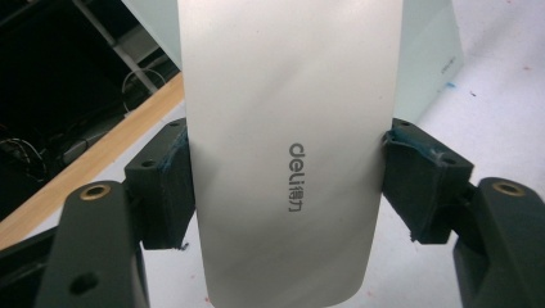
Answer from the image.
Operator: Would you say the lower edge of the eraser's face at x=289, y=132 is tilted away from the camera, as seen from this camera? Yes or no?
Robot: yes
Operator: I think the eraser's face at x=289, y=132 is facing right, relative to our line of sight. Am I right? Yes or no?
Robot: yes
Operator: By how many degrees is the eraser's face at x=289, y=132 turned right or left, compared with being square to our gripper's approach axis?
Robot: 5 deg right
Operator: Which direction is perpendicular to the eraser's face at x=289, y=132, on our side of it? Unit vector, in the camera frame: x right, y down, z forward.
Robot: (0.09, 0.29, -0.95)
